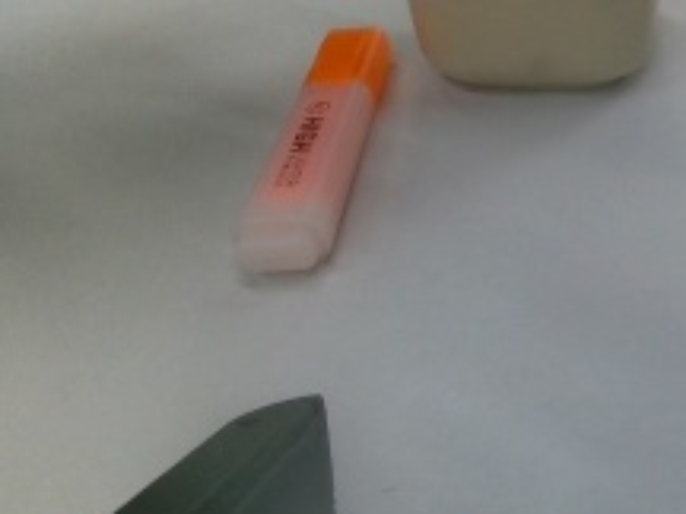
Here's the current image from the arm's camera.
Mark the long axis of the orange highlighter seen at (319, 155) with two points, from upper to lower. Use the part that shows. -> (371, 25) and (270, 279)
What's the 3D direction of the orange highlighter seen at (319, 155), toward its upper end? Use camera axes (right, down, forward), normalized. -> (0.21, -0.66, 0.72)
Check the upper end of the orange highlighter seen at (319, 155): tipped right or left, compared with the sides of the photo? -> right
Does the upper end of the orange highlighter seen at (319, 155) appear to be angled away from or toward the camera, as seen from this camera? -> away
